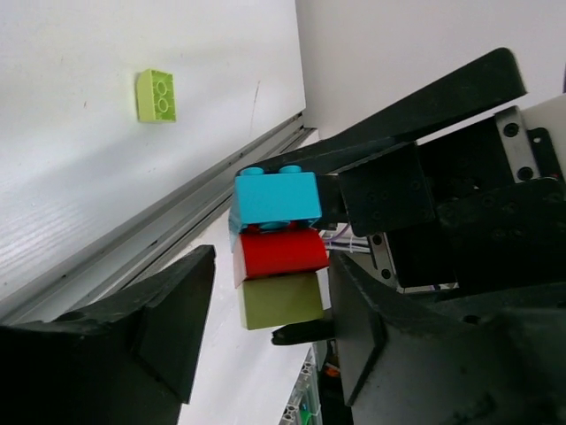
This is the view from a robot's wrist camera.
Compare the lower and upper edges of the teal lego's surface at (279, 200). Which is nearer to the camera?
lower
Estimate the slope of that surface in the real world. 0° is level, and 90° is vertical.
63 deg
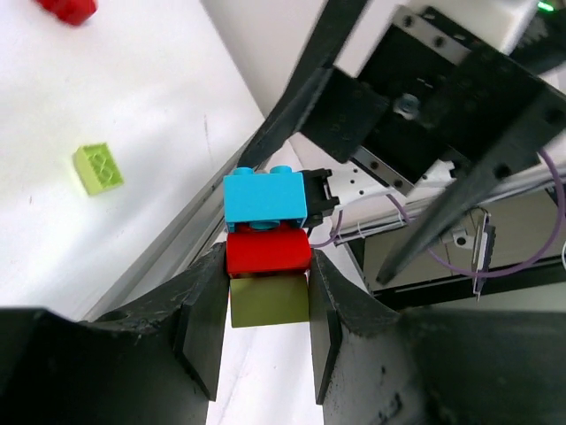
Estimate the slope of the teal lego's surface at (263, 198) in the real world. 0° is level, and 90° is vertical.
57 deg
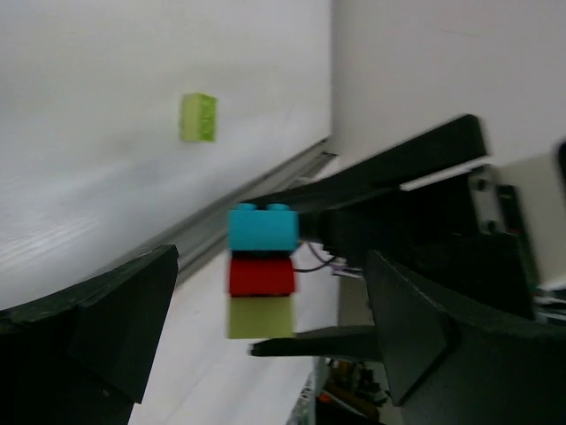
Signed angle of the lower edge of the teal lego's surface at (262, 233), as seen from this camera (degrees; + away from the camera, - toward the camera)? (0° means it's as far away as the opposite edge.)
-6
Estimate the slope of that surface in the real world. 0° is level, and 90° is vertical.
67 deg
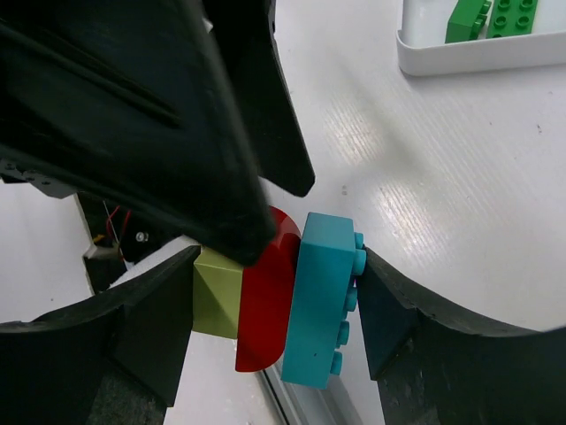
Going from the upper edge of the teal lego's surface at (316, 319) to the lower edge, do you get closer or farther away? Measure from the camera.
farther away
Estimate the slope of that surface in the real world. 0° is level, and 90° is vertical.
24 deg
